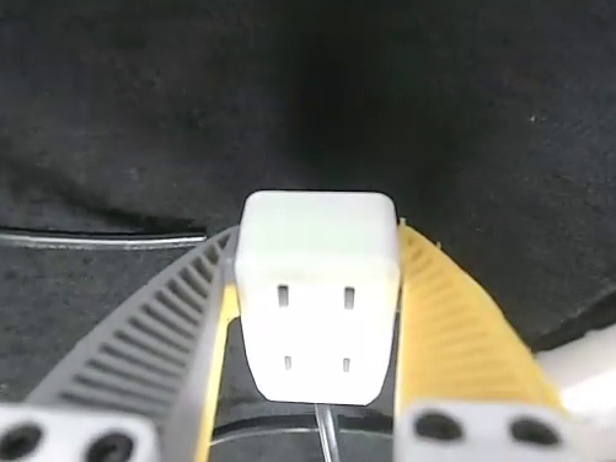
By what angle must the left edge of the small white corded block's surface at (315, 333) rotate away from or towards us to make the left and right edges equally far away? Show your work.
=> Normal (right, down, forward): [-0.04, 0.72, -0.69]
Result: Turn it 4° towards us
